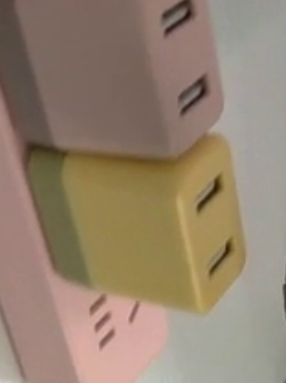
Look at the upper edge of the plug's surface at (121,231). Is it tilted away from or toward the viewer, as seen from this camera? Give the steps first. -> Normal (right, down, forward): x=-0.50, y=0.49, z=-0.71
Result: Toward
